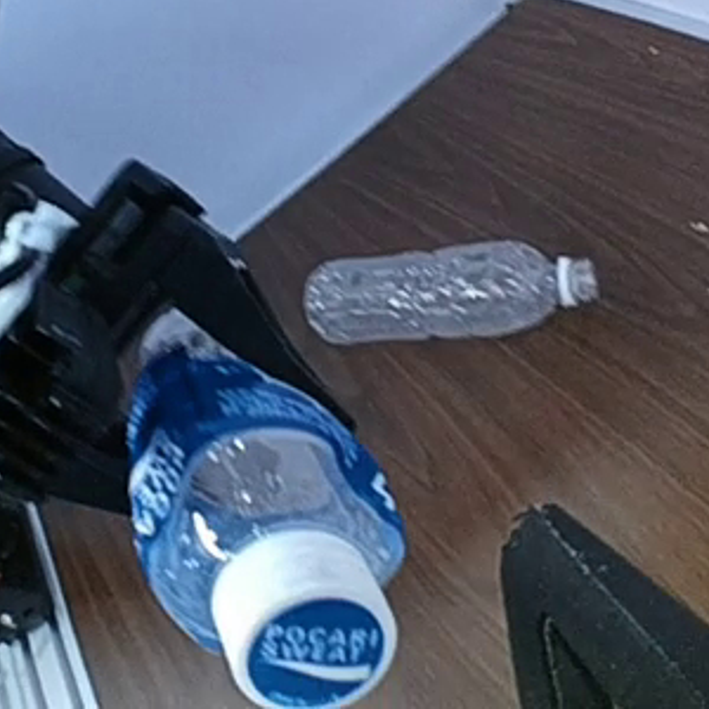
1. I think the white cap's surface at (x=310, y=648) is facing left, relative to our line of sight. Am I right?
no
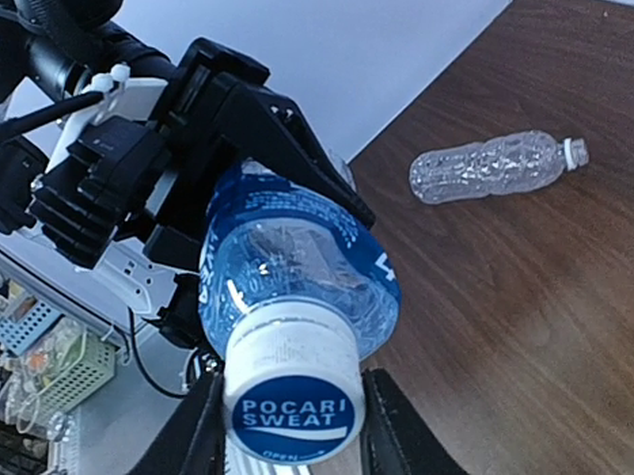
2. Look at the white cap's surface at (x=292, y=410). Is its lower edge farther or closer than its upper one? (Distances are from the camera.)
farther
